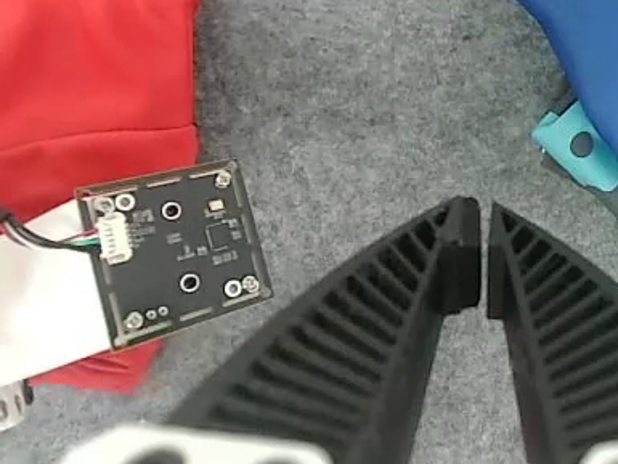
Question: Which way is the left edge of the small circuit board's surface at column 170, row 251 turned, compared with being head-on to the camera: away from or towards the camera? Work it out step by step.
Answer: Normal (right, down, forward): x=0.35, y=-0.16, z=-0.92
Result: Towards the camera

